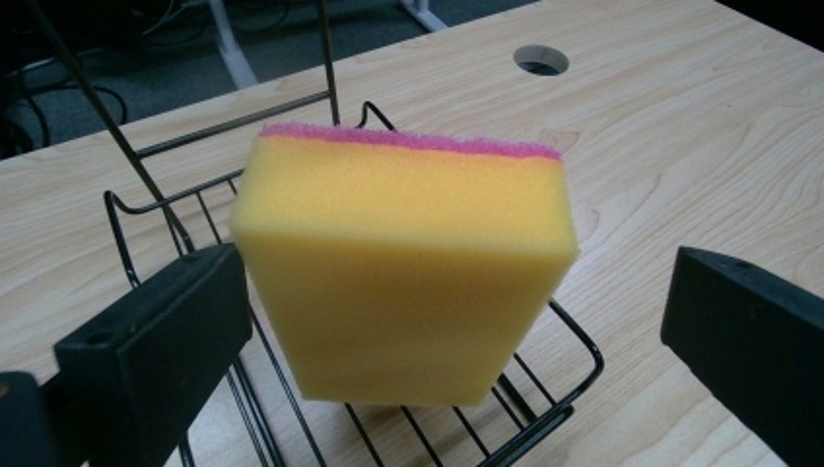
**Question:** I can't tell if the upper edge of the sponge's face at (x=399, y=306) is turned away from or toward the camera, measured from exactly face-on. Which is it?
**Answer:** toward the camera

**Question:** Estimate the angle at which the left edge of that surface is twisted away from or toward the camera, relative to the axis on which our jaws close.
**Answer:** 4 degrees away from the camera

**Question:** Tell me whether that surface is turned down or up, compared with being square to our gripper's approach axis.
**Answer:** down

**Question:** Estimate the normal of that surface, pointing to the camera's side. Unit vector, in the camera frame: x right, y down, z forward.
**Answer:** (-0.06, 0.77, -0.63)

